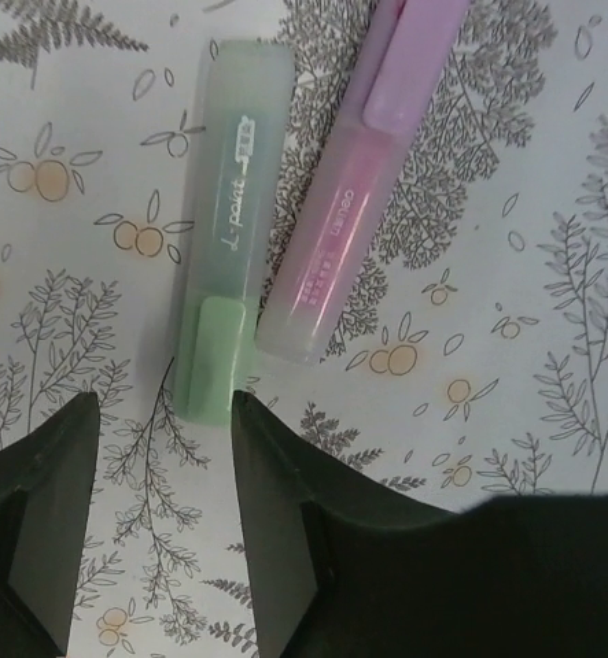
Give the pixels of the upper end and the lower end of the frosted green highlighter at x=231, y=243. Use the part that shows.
x=255, y=41 and x=209, y=424

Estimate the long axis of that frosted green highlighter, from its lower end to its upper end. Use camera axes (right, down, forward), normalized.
[0.13, -0.99, -0.08]

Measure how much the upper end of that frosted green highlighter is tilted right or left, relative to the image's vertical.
7 degrees right.

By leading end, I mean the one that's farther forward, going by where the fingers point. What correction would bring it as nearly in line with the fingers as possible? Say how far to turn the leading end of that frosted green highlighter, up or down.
Turn it 47 degrees down.

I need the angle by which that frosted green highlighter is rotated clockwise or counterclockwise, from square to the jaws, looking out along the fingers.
9 degrees clockwise.

